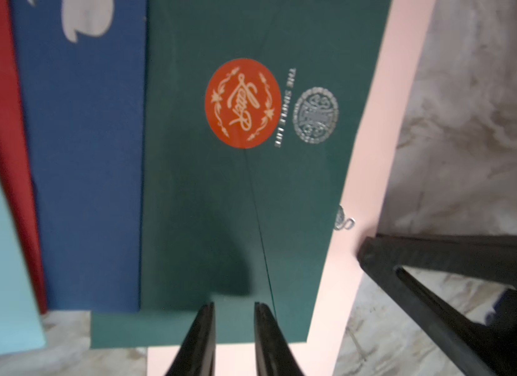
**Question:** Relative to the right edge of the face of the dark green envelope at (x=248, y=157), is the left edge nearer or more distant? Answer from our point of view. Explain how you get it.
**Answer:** Normal (right, down, forward): (0.30, 0.23, -0.93)
Result: Nearer.

